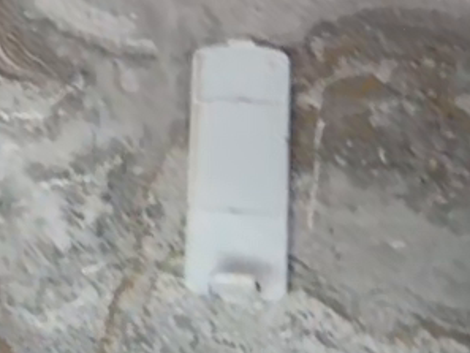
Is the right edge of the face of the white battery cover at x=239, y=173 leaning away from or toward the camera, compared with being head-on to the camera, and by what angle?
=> 5 deg toward
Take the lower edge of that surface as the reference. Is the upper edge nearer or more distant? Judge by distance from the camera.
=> More distant
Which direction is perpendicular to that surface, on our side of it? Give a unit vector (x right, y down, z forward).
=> [-0.09, -0.18, -0.98]
